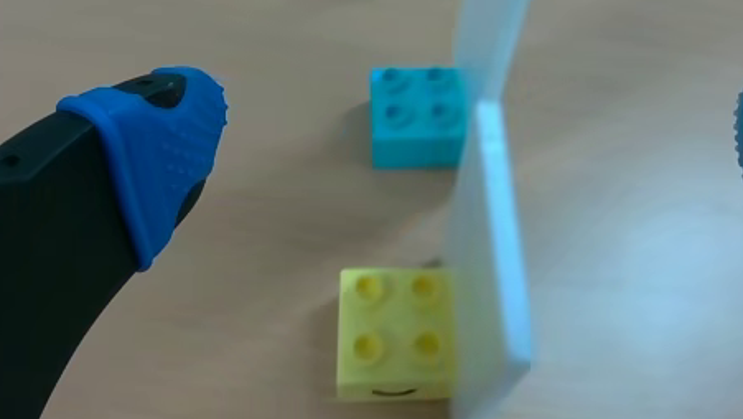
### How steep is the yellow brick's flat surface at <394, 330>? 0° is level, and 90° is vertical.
3°

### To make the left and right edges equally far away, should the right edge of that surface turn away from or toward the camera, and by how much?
turn it toward the camera by 2°

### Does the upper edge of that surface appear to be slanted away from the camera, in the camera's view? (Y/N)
Y

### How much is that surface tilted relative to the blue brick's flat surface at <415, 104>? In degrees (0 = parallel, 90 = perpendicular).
5°

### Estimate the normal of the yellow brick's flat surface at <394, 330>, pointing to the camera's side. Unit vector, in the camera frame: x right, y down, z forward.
(0.00, -0.45, -0.89)

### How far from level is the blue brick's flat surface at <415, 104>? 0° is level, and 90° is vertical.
6°

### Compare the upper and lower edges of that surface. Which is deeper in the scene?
the upper edge

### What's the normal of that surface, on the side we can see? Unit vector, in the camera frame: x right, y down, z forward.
(0.01, -0.38, -0.93)

